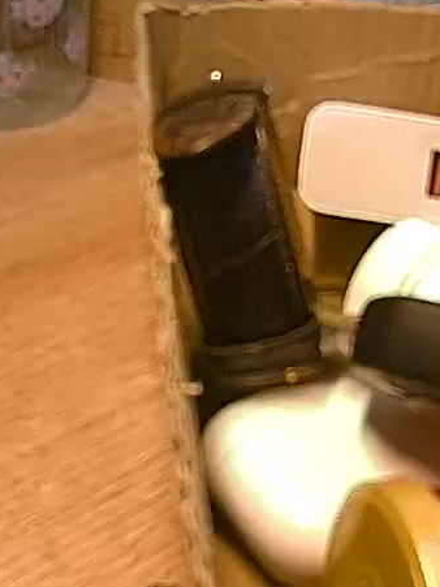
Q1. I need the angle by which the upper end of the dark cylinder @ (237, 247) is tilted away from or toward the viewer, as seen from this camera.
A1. 19° toward

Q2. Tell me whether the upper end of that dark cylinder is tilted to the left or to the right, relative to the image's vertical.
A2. Left

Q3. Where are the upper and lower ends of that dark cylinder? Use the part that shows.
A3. (205, 90) and (267, 404)

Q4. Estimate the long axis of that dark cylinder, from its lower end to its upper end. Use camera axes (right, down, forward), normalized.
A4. (-0.19, -0.91, -0.36)

